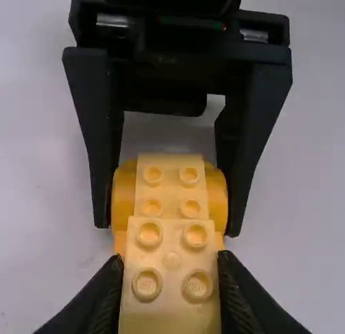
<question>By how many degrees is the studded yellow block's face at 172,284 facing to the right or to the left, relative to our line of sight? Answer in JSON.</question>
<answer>{"direction": "right", "degrees": 6}</answer>
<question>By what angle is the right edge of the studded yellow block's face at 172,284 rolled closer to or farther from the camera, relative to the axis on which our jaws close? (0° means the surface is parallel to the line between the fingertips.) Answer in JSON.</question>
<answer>{"direction": "farther", "degrees": 6}</answer>
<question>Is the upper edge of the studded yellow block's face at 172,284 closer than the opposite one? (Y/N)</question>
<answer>N</answer>
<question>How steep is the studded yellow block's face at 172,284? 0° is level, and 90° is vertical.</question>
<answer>3 degrees</answer>
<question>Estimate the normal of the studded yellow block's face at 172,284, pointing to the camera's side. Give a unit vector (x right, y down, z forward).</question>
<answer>(0.11, -0.56, -0.82)</answer>
